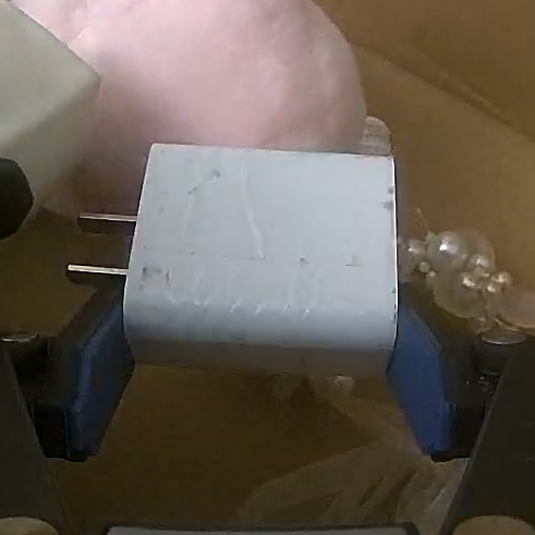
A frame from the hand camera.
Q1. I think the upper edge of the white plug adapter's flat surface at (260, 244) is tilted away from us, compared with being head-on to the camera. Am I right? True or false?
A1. True

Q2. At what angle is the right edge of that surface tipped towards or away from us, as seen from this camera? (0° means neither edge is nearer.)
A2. Towards by 1°

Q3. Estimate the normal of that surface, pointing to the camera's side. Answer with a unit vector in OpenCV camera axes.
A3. [-0.01, -0.47, -0.88]

